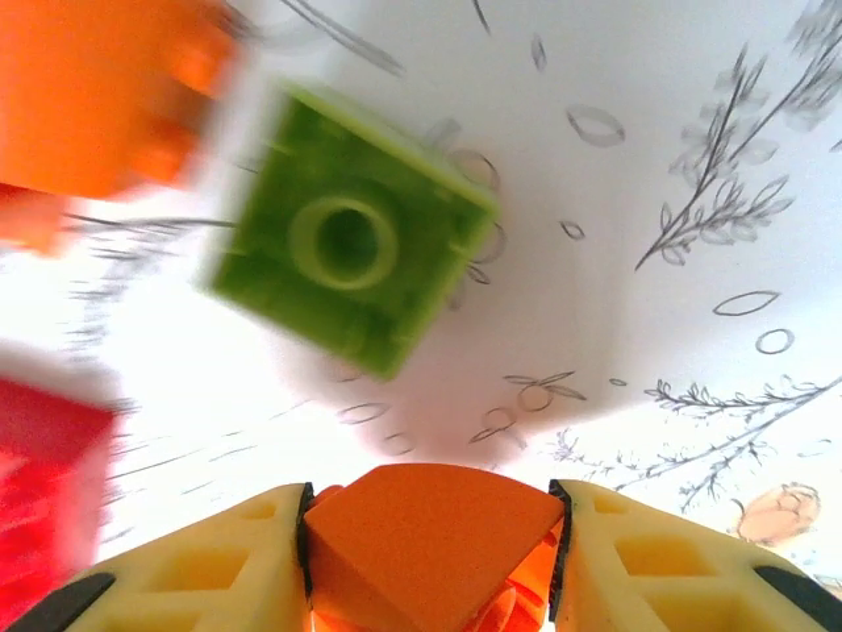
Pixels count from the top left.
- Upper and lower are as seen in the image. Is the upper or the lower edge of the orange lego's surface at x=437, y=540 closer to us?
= Lower
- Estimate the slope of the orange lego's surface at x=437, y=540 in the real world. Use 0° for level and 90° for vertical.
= 88 degrees
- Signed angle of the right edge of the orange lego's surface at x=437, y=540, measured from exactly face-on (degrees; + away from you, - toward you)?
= 3
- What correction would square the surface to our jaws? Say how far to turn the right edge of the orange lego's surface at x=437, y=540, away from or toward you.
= Turn it toward me by 3 degrees
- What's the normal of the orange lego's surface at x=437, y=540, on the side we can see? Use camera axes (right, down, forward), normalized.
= [0.03, -0.92, -0.39]
